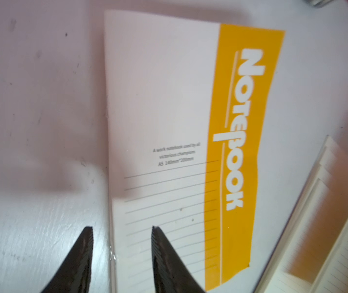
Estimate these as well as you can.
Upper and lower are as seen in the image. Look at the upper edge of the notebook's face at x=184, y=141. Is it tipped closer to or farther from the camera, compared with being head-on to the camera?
closer
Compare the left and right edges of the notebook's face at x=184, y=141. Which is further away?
the right edge
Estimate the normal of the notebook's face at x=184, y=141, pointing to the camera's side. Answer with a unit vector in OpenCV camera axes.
[0.50, 0.19, -0.84]
